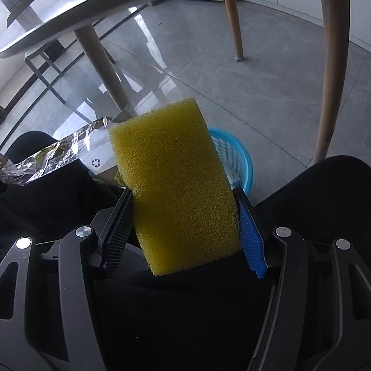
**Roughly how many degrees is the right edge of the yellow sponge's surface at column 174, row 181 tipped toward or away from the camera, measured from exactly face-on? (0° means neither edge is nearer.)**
Toward the camera by 7°.

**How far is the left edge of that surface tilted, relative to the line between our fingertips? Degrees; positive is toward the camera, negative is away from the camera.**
-5

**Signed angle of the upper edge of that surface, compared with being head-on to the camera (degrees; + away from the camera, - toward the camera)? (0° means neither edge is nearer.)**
5

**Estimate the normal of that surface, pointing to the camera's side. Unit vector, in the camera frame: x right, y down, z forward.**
(-0.07, -0.08, -0.99)

